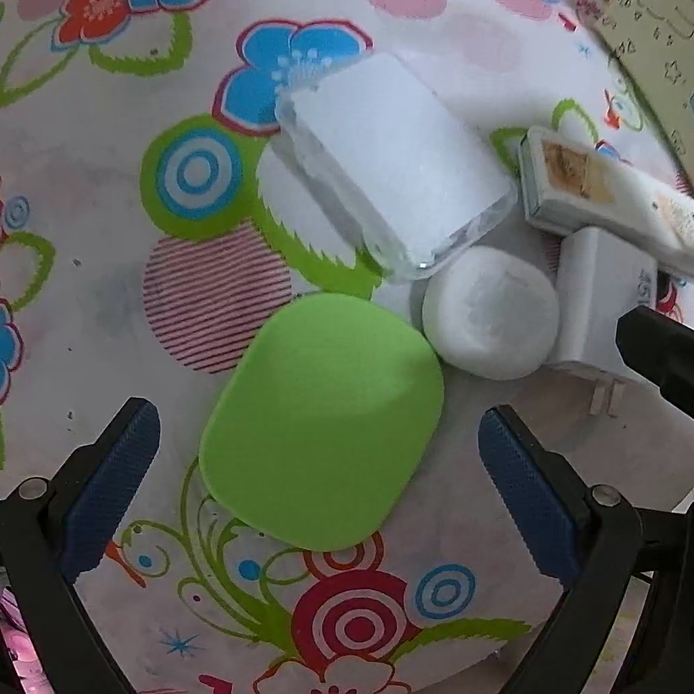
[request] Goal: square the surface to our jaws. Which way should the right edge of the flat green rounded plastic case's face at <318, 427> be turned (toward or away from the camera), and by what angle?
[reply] 0°
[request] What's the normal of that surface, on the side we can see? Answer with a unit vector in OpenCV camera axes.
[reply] (0.09, -0.06, -0.99)
